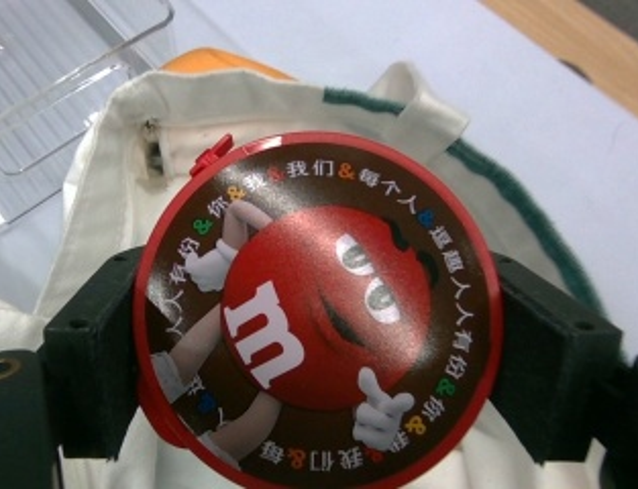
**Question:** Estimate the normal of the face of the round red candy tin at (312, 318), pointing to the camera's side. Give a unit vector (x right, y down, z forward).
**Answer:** x=0.13, y=-0.04, z=-0.99

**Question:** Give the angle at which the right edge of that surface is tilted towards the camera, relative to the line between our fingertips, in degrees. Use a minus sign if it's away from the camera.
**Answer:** 0

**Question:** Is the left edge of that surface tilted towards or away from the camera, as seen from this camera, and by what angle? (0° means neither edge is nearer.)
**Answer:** Towards by 7°.

